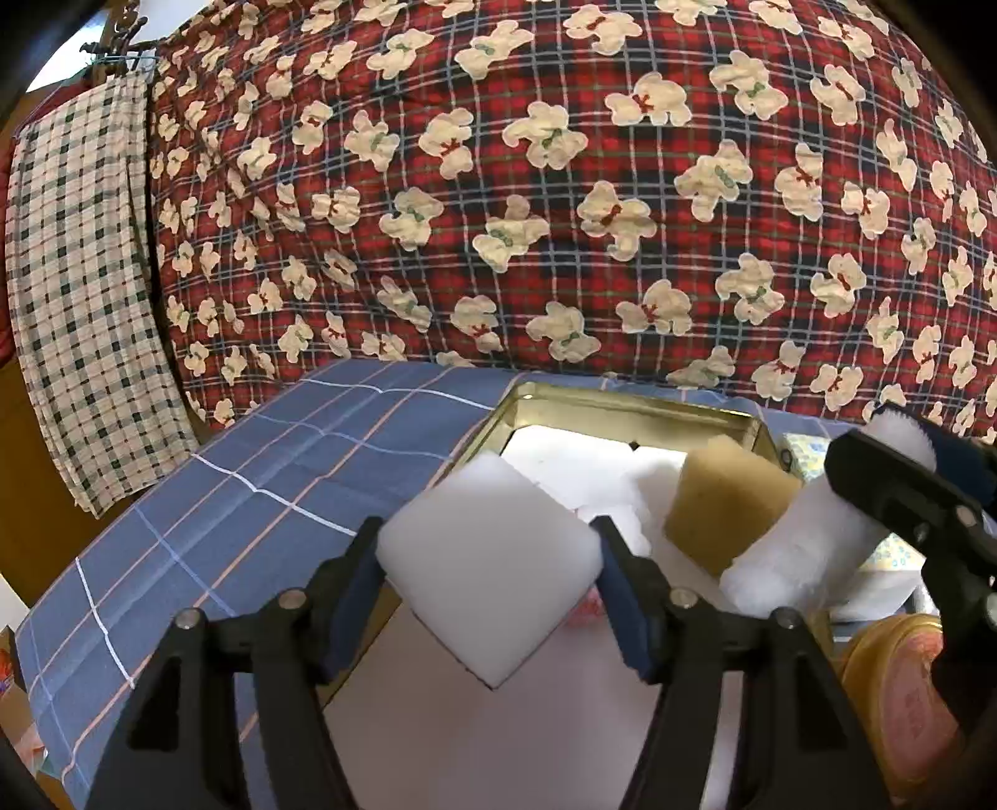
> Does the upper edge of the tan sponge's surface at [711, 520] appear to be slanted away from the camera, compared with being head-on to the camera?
No.
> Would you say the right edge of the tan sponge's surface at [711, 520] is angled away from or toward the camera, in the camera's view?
Toward.
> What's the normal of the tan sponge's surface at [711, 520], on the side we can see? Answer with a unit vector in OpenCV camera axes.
(-0.89, 0.18, -0.43)
